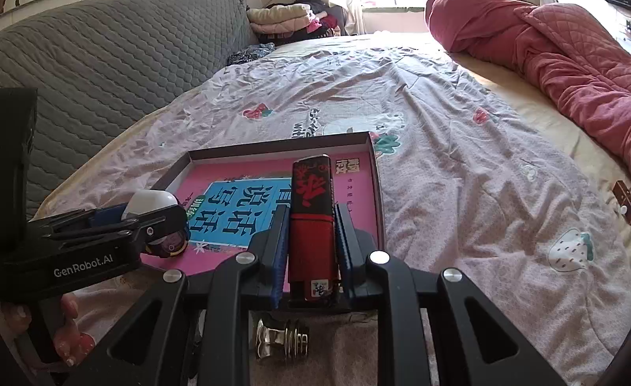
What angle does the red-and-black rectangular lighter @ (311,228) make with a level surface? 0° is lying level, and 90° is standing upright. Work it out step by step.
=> Ends: lower (313,301); upper (310,154)
Axis, upper to lower (right, down, forward): (0.03, 0.84, -0.54)
Up: (-0.15, -0.73, -0.67)
Result: 15 deg
